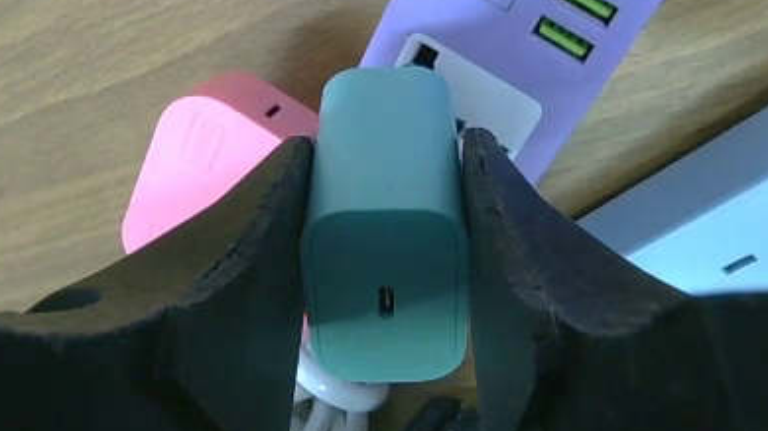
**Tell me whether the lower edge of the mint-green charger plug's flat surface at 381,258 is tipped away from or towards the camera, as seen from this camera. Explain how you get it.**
Normal (right, down, forward): [-0.04, 0.59, -0.80]
Result: away

